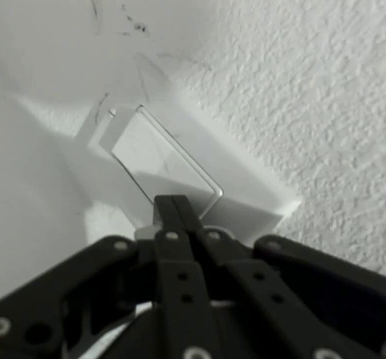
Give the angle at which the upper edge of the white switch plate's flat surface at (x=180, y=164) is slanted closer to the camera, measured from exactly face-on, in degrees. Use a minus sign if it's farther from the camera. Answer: -3
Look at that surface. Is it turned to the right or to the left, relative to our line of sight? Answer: To the left.
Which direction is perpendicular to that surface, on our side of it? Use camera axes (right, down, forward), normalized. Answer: x=-0.53, y=-0.01, z=-0.85
